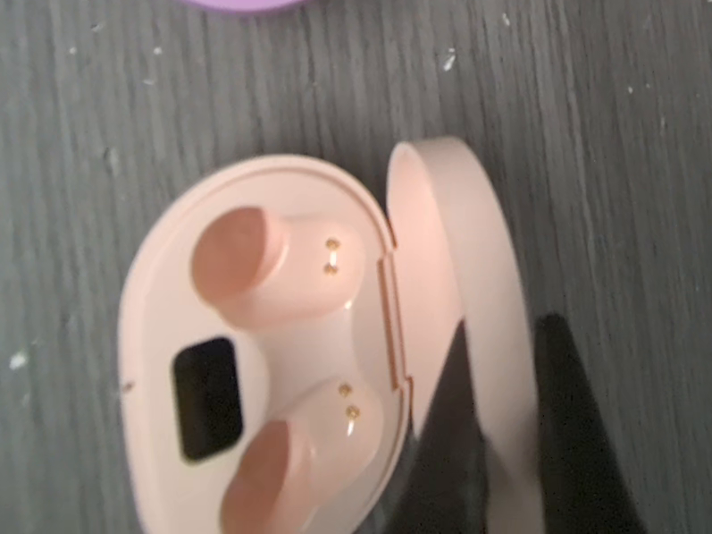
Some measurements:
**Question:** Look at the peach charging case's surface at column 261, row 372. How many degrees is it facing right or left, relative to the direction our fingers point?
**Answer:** right by 26°

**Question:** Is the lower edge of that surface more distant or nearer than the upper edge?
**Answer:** more distant

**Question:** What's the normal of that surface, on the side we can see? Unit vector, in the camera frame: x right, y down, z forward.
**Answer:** (0.16, 0.26, -0.95)

